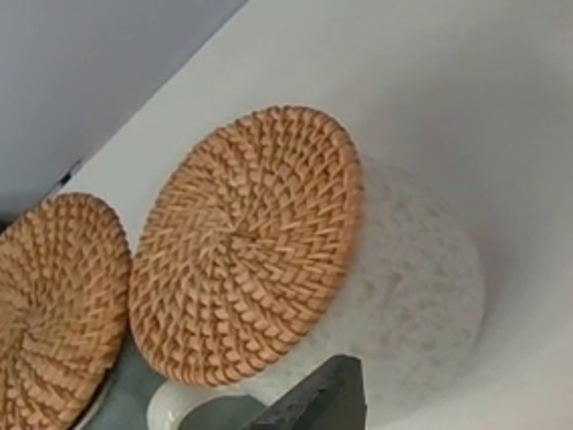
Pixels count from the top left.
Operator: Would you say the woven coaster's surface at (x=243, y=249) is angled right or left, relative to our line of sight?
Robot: Left
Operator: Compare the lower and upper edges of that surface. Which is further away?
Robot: Upper
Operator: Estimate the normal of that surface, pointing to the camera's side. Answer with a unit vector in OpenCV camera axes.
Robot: [-0.66, -0.40, -0.64]
